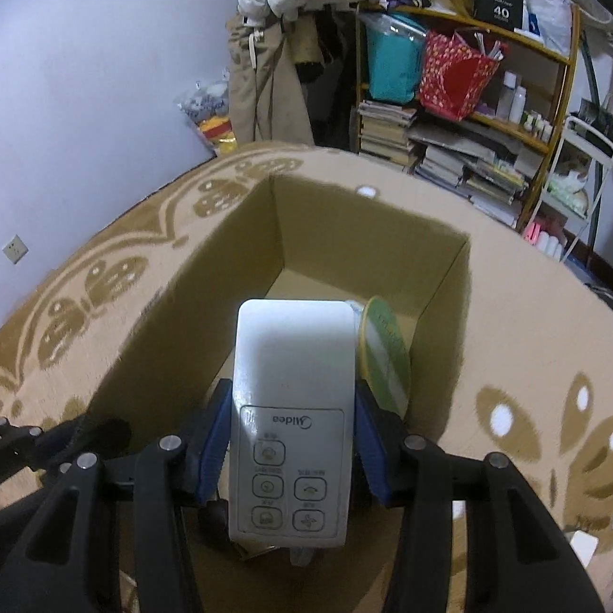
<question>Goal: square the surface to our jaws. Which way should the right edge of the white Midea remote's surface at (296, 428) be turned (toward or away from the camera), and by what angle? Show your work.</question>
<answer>Normal (right, down, forward): [-0.01, -0.29, -0.96]
Line between the fingertips: [1.00, 0.00, 0.05]
Result: Turn it 4 degrees away from the camera</answer>
